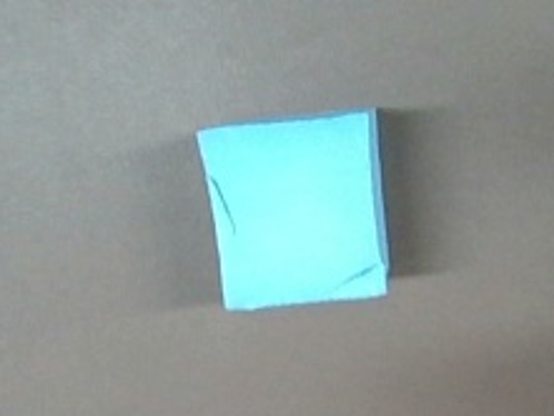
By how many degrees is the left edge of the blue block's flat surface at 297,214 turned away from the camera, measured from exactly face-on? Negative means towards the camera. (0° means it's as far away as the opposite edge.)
5
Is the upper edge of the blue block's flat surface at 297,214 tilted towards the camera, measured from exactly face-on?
Yes
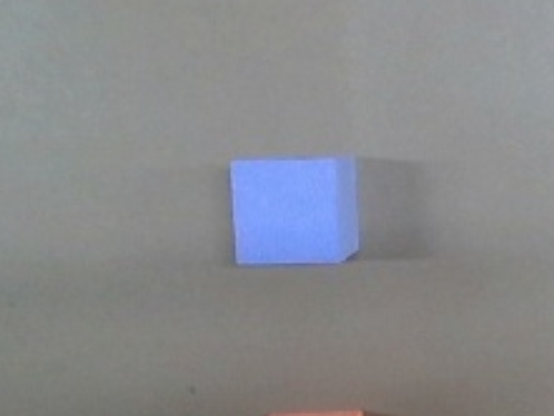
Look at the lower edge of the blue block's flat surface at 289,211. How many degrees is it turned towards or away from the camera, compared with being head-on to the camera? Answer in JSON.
{"direction": "away", "degrees": 5}
